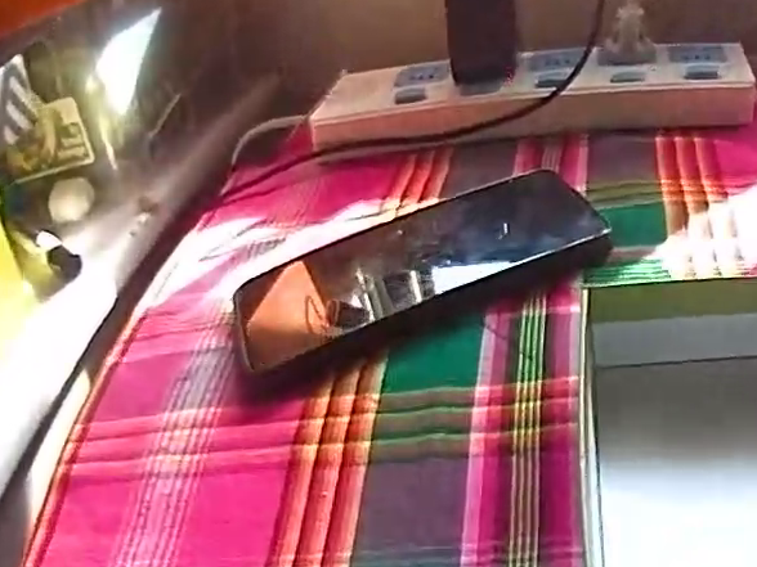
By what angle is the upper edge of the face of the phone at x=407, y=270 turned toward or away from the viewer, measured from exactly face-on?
away by 57°
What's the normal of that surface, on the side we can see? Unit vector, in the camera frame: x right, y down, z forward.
(-0.24, -0.81, -0.54)
